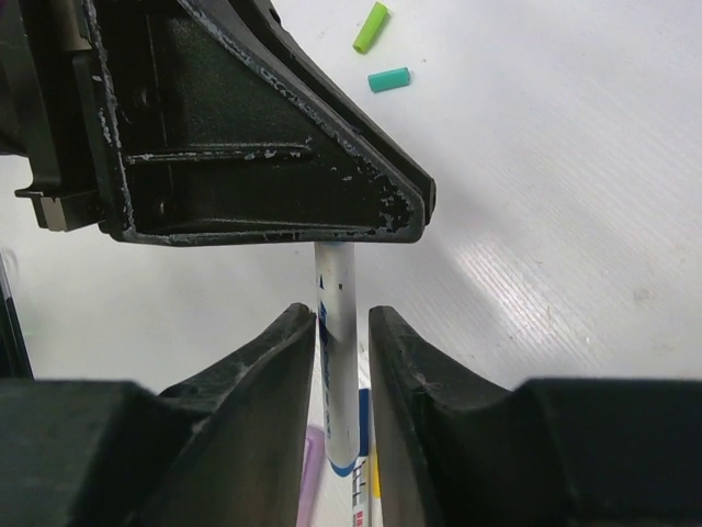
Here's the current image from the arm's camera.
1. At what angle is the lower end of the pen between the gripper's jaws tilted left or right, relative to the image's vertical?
right by 2°
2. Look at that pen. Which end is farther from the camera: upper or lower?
the lower end
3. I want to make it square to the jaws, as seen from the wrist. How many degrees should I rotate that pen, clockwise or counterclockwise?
turn it clockwise by 3°
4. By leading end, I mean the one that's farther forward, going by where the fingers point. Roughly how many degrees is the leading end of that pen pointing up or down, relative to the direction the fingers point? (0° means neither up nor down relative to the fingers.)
up by 53°
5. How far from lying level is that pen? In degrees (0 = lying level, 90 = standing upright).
25°
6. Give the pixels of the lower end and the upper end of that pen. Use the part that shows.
(345, 476) and (335, 242)
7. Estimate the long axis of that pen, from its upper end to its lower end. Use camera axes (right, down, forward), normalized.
[0.03, 0.97, 0.23]
